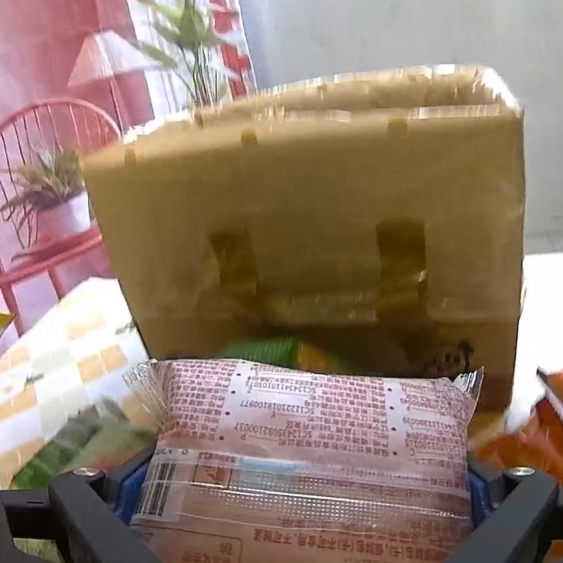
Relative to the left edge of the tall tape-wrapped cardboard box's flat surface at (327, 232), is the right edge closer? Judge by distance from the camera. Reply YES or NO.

YES

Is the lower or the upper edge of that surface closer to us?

Upper.

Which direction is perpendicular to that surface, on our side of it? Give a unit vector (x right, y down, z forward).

(-0.30, 0.48, -0.82)

